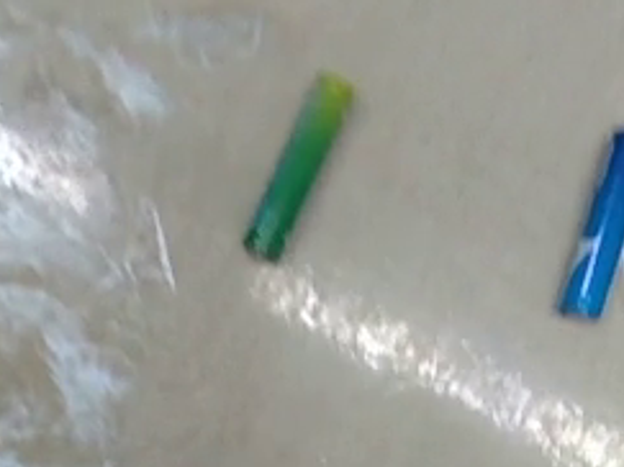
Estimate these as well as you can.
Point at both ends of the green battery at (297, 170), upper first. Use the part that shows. (340, 77) and (256, 257)
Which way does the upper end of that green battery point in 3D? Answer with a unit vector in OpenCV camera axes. (0.43, -0.89, 0.17)
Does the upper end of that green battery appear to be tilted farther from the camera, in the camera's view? Yes
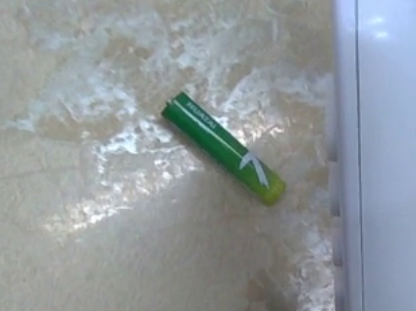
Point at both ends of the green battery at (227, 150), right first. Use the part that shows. (280, 196) and (169, 101)
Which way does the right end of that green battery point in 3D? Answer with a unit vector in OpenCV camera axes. (0.75, 0.66, -0.05)
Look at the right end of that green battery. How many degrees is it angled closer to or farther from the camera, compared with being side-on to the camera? Closer by 2°
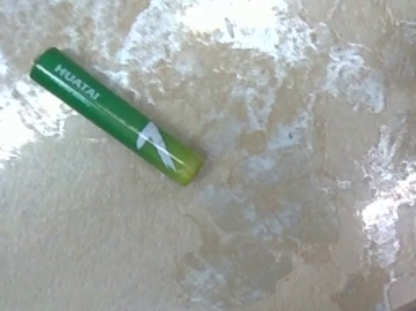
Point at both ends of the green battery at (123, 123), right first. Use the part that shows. (195, 174) and (36, 60)
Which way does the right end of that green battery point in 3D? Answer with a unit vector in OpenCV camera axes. (0.80, 0.60, -0.02)
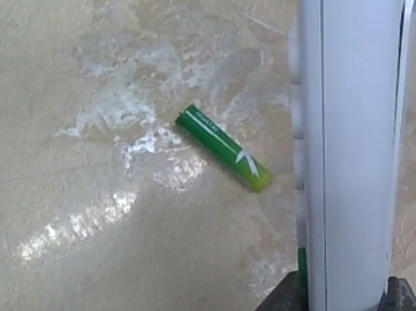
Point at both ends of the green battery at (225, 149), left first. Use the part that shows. (182, 111) and (266, 185)
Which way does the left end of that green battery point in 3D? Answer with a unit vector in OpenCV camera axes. (-0.74, -0.67, 0.04)
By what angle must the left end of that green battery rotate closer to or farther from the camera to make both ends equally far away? Turn it closer to the camera by 2°
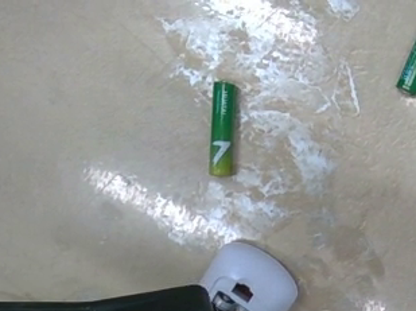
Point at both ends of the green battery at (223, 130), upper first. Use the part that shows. (225, 82) and (221, 176)
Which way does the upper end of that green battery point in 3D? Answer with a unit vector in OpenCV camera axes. (0.08, -1.00, 0.00)
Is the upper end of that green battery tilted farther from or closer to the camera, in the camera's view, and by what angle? Farther by 3°
